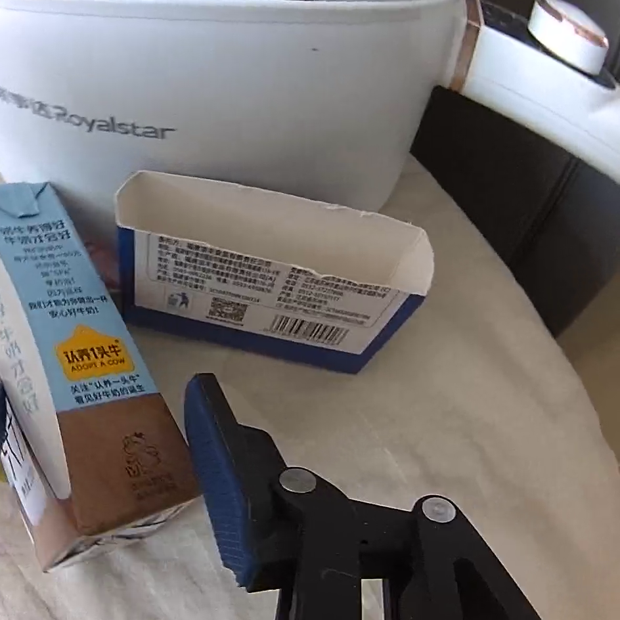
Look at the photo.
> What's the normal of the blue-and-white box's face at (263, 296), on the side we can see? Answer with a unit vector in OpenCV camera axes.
x=-0.08, y=0.84, z=-0.53
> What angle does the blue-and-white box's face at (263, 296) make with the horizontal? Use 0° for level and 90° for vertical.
88 degrees.
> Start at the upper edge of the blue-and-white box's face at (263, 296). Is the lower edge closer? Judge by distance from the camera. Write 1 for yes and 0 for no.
0
